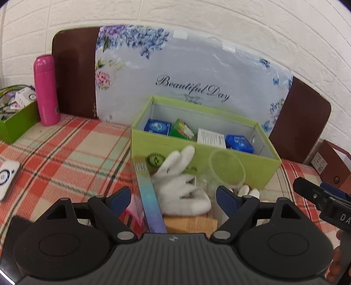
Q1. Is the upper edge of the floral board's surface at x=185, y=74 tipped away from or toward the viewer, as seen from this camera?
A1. toward

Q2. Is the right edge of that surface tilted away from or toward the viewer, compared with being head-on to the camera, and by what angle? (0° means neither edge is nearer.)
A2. 0 deg

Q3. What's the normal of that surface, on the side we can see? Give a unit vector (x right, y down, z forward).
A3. x=-0.06, y=0.56, z=-0.82

